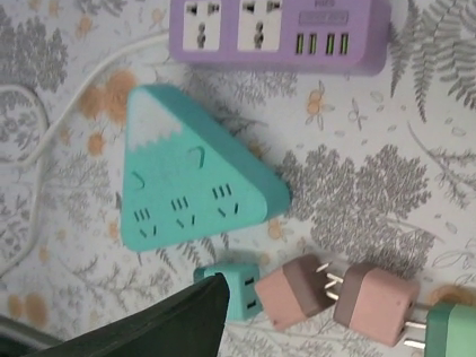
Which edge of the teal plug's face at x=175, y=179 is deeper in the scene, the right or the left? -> left
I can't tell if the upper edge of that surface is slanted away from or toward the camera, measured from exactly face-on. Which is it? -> toward
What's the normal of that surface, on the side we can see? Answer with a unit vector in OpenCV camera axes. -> [-0.59, 0.21, -0.78]
